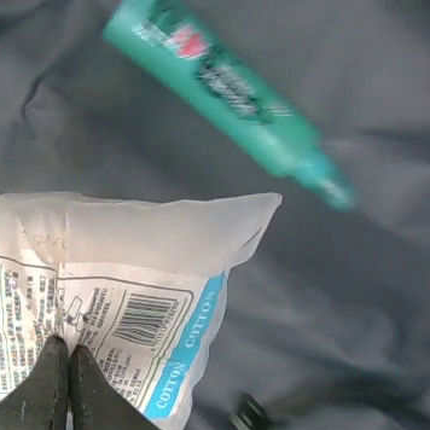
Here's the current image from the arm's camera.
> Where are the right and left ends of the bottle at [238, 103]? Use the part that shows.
[354, 204] and [120, 2]
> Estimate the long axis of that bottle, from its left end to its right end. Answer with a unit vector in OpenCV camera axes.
x=0.73, y=0.59, z=0.34
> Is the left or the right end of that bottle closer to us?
Left.
